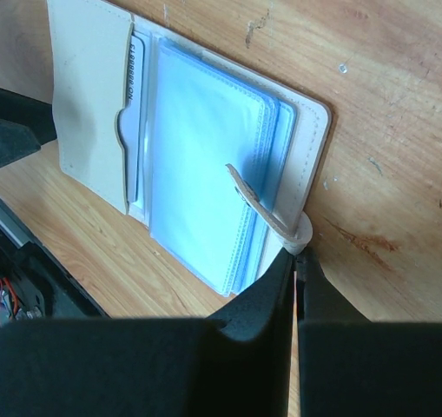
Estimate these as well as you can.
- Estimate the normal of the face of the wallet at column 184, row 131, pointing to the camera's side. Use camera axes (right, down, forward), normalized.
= x=-0.71, y=0.30, z=-0.63
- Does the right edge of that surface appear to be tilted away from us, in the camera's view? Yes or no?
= No
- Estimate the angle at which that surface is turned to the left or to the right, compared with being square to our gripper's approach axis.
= Left by 36°
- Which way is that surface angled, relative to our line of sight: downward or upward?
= Down
